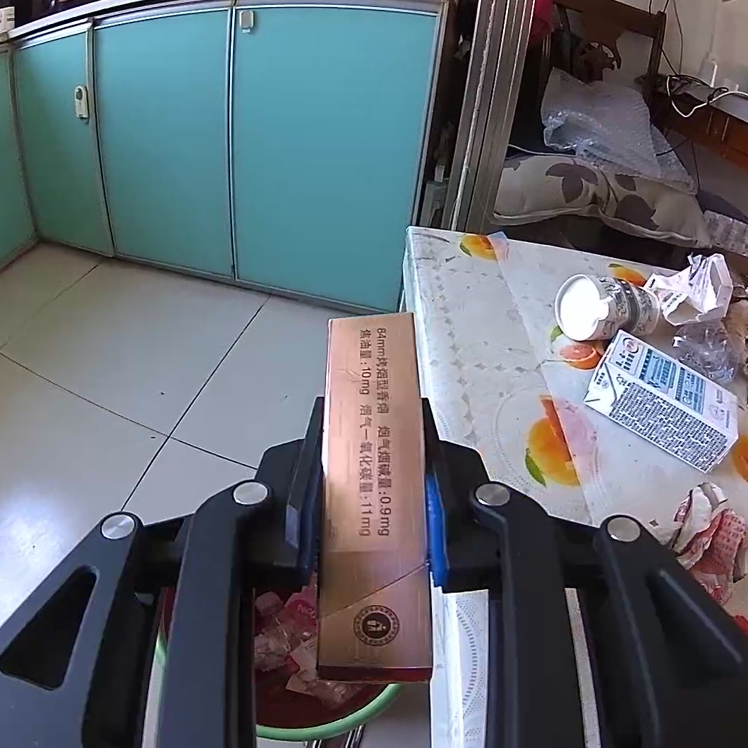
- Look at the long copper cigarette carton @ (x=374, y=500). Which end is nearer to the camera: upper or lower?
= lower
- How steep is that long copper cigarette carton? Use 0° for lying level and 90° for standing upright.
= 16°
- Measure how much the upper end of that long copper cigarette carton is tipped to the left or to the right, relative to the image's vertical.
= 1° right
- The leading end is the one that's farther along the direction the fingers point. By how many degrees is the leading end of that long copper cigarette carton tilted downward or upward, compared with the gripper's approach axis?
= 37° up
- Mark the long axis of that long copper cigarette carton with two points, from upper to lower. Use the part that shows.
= (x=377, y=313) and (x=370, y=682)
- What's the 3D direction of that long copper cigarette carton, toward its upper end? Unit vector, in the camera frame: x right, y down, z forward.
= [0.02, -0.88, 0.48]
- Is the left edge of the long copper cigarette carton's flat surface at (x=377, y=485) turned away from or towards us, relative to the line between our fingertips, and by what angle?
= 6° away
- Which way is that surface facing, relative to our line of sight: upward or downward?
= up
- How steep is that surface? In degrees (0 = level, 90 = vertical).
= 20°
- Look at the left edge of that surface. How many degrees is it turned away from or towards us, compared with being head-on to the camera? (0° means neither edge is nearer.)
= 5° away
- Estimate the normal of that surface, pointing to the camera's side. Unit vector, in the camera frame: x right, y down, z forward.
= [-0.09, -0.48, -0.87]
